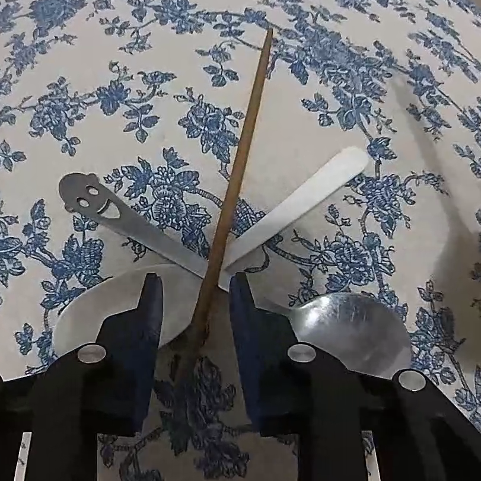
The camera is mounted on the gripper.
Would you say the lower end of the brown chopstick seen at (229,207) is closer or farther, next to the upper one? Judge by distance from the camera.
closer

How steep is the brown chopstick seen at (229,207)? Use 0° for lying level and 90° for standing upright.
1 degree

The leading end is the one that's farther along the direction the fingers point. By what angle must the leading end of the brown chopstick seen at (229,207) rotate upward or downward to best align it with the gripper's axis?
turn it 46 degrees down

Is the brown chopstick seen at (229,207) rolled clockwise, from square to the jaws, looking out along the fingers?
yes

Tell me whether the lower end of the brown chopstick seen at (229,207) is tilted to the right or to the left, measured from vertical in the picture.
left

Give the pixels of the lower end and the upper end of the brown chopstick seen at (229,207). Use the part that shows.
(180,385) and (271,28)

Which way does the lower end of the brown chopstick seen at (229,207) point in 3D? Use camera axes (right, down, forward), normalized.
[-0.21, 0.90, -0.38]

